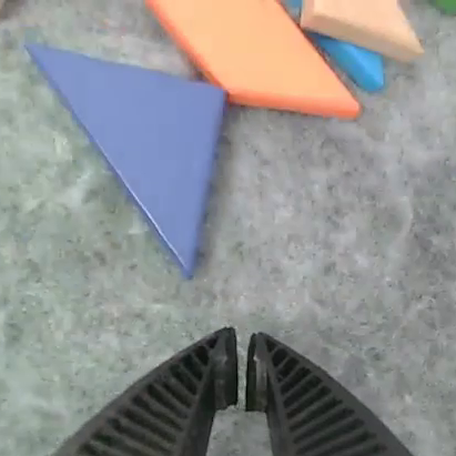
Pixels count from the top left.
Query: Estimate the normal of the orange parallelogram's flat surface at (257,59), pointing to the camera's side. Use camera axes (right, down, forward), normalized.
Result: [0.04, -0.10, -0.99]
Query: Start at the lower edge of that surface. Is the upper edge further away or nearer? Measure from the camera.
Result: further away
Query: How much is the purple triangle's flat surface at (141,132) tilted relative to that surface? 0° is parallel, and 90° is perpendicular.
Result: 3 deg
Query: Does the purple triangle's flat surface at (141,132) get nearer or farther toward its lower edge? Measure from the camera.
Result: nearer
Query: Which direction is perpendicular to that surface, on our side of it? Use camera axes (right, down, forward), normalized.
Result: [0.09, -0.10, -0.99]
